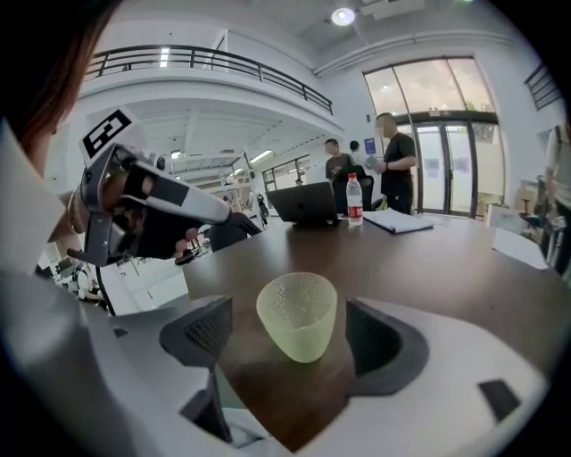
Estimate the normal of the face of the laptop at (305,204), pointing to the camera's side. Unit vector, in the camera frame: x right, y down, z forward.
x=-0.32, y=0.77, z=-0.55
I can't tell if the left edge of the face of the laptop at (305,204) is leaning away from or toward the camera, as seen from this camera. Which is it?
Away.
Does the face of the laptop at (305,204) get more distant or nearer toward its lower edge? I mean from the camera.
More distant.
